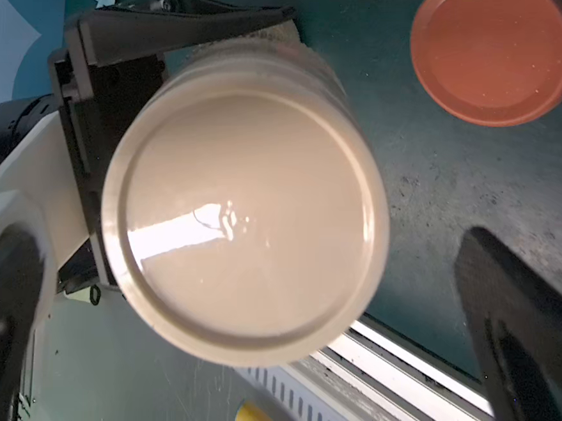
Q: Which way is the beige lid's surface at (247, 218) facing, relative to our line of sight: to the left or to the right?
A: left
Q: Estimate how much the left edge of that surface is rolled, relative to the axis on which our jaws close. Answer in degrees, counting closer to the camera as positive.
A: -10
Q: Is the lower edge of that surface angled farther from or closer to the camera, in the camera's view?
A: farther
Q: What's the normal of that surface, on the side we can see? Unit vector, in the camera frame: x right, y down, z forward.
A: (-0.09, 0.44, -0.89)
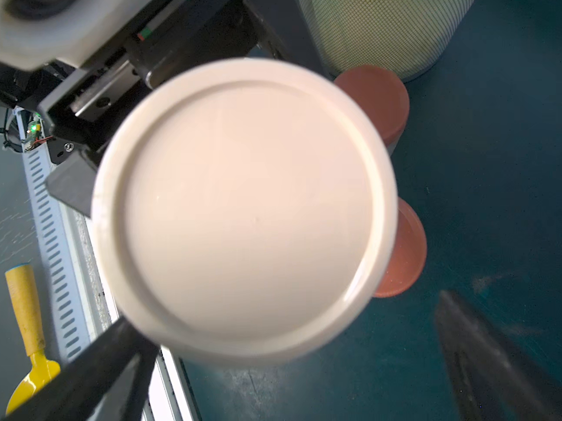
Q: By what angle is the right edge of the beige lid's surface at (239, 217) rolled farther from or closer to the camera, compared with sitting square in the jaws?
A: 6 deg farther
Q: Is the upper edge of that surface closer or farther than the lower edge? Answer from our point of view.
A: closer
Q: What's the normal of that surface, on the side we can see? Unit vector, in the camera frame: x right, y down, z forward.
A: (0.07, 0.14, -0.99)
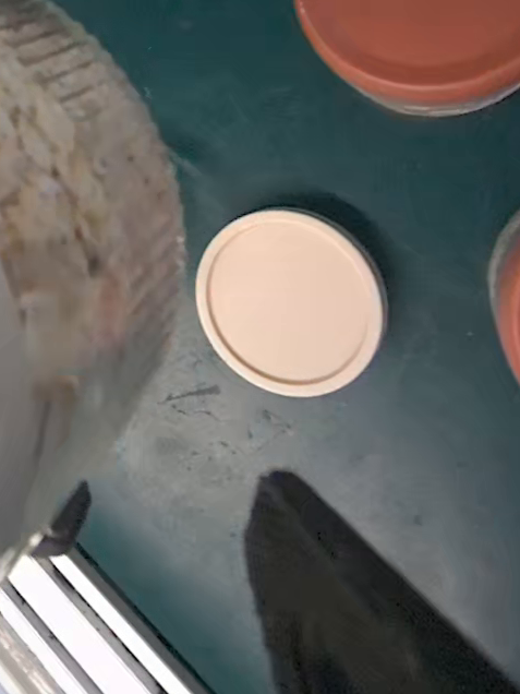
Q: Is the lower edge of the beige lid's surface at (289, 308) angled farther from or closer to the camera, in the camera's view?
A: farther
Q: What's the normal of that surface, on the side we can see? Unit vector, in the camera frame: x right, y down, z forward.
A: (-0.24, 0.19, -0.95)
